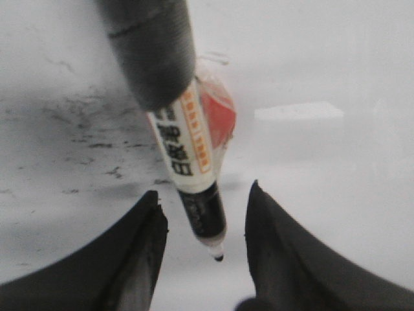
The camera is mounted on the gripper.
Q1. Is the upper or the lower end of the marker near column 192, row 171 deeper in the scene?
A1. Lower.

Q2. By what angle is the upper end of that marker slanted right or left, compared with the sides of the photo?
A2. Left by 17°.

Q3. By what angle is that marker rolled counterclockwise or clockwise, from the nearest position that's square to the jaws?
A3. Counterclockwise by 13°.

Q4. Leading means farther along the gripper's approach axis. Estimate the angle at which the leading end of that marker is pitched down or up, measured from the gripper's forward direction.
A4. Down by 67°.

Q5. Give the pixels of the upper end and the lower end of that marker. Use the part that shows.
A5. column 167, row 86 and column 219, row 261

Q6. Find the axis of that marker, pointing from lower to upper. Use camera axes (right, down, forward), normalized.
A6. x=-0.17, y=-0.69, z=-0.70

